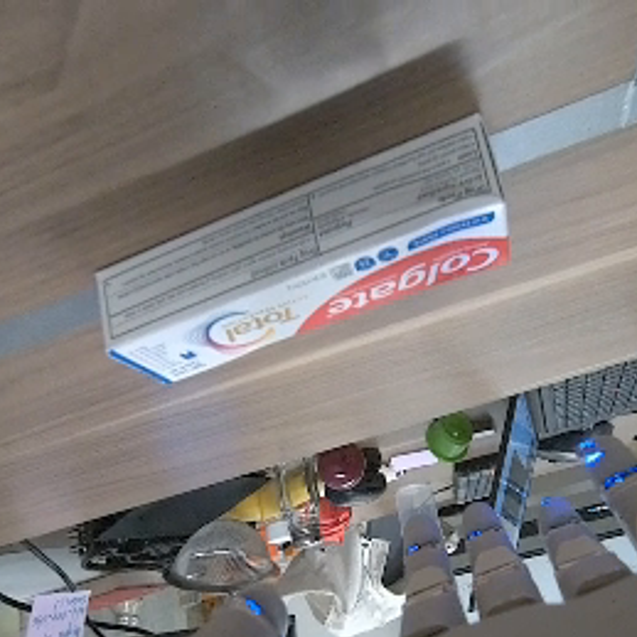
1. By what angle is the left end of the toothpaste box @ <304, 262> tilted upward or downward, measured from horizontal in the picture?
21° downward.
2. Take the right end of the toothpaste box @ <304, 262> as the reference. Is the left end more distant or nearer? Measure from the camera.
More distant.
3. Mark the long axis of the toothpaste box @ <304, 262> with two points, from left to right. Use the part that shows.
<103, 340> and <500, 185>
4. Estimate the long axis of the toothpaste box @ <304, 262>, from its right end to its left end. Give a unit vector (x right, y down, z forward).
x=-0.92, y=0.32, z=0.23
